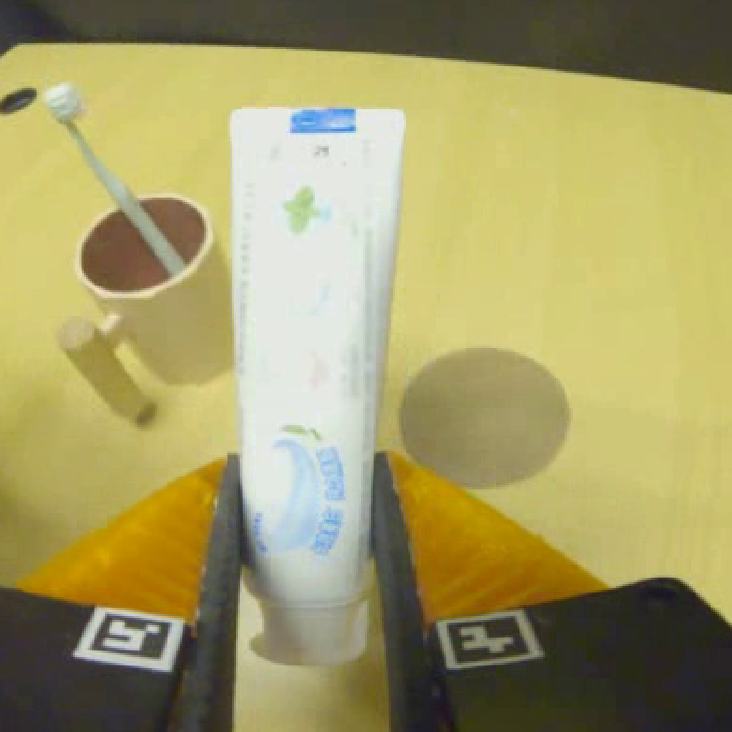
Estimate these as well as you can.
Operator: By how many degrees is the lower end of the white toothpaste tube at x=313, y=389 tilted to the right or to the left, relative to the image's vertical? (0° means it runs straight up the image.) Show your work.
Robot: Ends: lower x=311, y=667; upper x=318, y=106
Result: 1 degree left.
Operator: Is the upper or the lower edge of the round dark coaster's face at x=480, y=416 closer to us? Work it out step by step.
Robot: Normal (right, down, forward): (-0.08, -0.48, -0.87)
Result: Lower.
